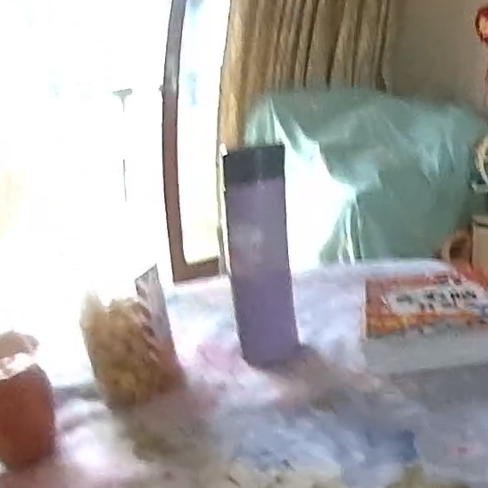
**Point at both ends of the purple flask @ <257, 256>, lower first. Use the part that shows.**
<272, 365> and <253, 146>

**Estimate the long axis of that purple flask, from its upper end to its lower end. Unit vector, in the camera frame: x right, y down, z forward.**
x=0.11, y=0.98, z=0.16

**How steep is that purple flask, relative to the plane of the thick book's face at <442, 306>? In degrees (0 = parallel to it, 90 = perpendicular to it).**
86 degrees

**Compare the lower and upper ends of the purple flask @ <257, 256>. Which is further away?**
Lower

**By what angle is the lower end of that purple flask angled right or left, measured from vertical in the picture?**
5 degrees right

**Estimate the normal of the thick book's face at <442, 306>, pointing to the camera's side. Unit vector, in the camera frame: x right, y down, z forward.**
x=-0.11, y=-0.97, z=-0.23

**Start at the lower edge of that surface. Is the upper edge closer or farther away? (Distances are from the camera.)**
Farther away

